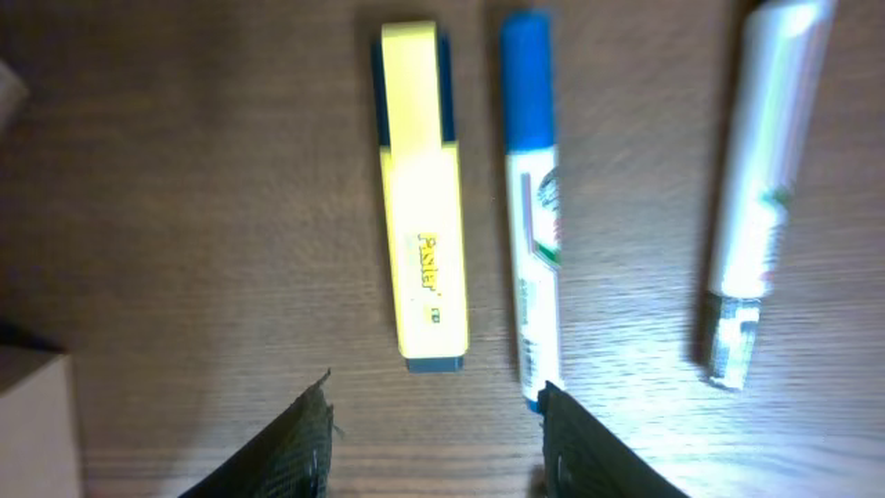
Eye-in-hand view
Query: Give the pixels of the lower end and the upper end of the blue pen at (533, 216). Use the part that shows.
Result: (542, 411) and (523, 11)
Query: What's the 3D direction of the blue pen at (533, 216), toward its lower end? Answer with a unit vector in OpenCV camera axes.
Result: (0.11, 0.95, 0.31)
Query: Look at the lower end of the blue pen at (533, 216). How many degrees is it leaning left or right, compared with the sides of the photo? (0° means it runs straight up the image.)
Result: Right by 3°
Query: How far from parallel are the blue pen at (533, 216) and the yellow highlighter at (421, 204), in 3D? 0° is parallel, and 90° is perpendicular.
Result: 3°
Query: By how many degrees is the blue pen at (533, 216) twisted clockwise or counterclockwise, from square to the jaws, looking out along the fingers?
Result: Counterclockwise by 7°
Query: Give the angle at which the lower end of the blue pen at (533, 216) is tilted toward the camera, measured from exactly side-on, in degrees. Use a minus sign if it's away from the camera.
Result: -18
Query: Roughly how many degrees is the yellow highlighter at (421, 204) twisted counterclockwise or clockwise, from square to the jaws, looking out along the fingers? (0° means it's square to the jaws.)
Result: Counterclockwise by 5°
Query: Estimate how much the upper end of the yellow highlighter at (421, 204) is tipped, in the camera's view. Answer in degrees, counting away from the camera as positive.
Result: -17
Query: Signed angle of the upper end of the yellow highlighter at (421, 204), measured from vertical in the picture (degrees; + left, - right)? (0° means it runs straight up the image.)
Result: 6
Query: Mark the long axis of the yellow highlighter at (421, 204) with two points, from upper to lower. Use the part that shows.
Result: (403, 22) and (437, 372)
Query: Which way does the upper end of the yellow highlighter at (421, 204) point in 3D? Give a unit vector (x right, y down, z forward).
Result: (-0.08, -0.93, -0.35)
